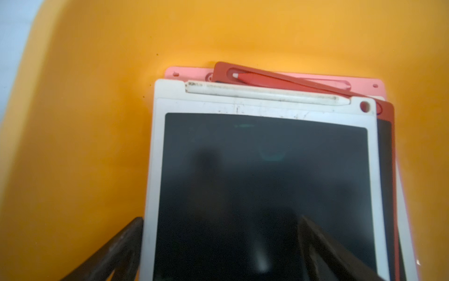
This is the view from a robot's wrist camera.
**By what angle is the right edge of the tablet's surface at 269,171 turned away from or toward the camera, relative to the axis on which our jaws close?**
Away by 4°.

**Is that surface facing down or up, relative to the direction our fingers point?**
Up.

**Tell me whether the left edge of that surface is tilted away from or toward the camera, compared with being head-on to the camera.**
Toward.

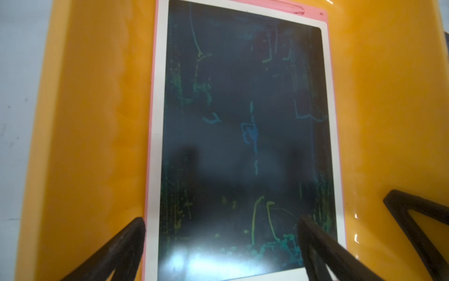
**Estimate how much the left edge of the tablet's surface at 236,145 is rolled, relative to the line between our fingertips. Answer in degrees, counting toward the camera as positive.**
12

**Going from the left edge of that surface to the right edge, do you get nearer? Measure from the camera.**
No.

